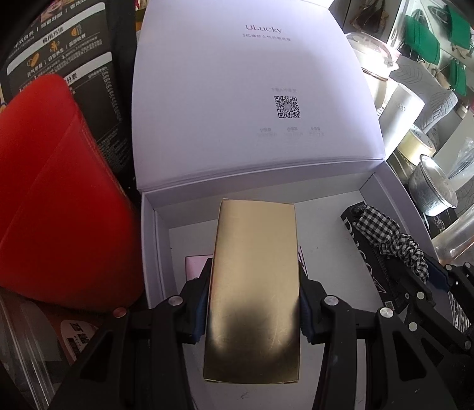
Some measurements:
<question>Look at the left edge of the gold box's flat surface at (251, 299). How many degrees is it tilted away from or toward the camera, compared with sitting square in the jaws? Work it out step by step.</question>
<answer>Normal (right, down, forward): x=0.03, y=-0.54, z=-0.84
Line between the fingertips: x=1.00, y=0.01, z=-0.06
Result: 4 degrees toward the camera.</answer>
